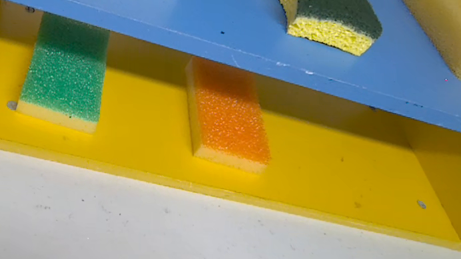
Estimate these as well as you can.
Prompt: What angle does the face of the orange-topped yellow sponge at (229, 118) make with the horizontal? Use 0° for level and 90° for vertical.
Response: 3 degrees.

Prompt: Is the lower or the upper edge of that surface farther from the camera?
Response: Upper.

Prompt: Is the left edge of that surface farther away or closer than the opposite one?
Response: Closer.

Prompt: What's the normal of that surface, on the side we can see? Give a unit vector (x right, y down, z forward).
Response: [0.49, -0.59, -0.64]

